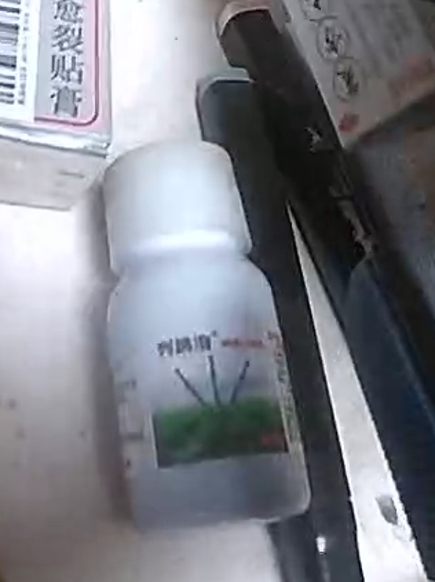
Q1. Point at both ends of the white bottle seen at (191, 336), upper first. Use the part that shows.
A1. (163, 142) and (219, 528)

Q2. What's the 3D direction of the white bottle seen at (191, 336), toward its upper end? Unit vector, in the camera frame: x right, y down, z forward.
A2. (-0.15, -0.90, 0.42)

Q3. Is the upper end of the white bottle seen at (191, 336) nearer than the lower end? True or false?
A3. False.

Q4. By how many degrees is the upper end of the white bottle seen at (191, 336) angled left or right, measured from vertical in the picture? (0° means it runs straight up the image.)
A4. Left by 8°.

